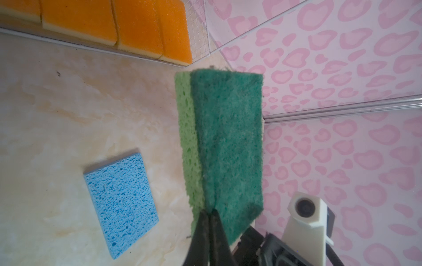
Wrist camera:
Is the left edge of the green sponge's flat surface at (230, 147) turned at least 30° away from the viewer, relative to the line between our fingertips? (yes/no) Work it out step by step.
Normal (right, down, forward): x=0.65, y=0.07, z=-0.76
Line between the fingertips: x=1.00, y=0.00, z=0.03
Result: No
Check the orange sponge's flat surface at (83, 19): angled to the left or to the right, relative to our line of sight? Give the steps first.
Normal (right, down, forward): x=0.78, y=-0.01, z=-0.62
Result: Right
